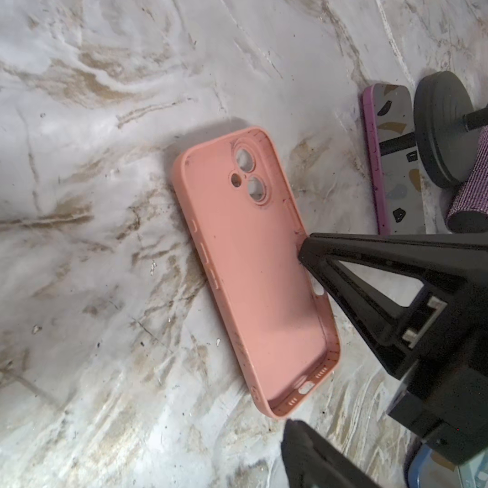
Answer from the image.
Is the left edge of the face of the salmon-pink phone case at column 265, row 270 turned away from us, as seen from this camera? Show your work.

Normal (right, down, forward): [0.70, -0.08, -0.71]
Result: No.

